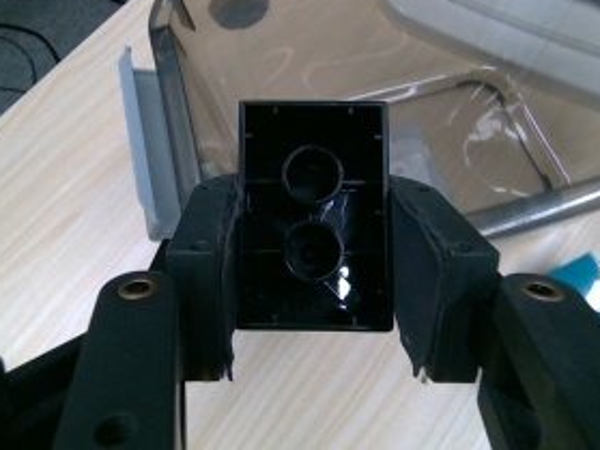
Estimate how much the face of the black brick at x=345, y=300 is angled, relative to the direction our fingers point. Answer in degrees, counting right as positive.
-1
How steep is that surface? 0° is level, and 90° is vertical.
16 degrees
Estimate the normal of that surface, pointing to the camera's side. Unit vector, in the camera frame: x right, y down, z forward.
(0.04, -0.07, -1.00)
